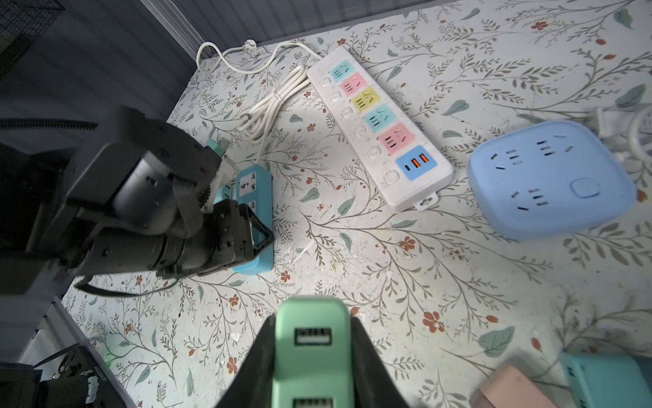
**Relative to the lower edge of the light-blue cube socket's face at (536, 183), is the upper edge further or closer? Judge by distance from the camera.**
further

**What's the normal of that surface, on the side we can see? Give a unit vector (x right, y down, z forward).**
x=-0.38, y=-0.38, z=-0.84

